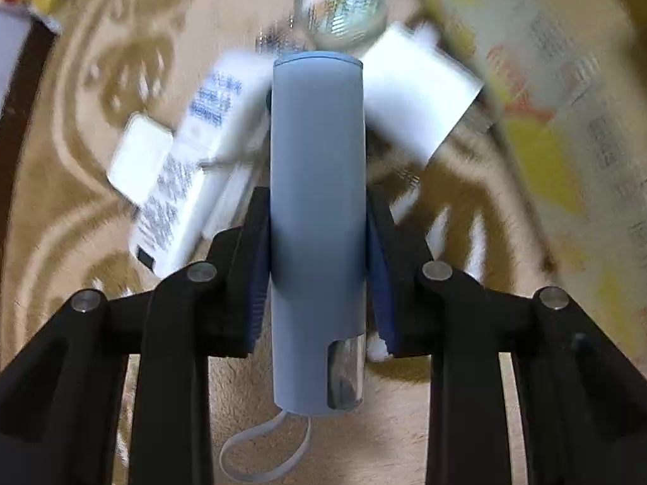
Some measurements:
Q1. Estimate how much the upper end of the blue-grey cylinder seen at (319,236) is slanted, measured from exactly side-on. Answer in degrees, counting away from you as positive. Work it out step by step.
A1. Ends: upper (318,51); lower (320,417)
Axis, lower to upper (right, down, forward): x=-0.01, y=-0.99, z=-0.11
Result: -7

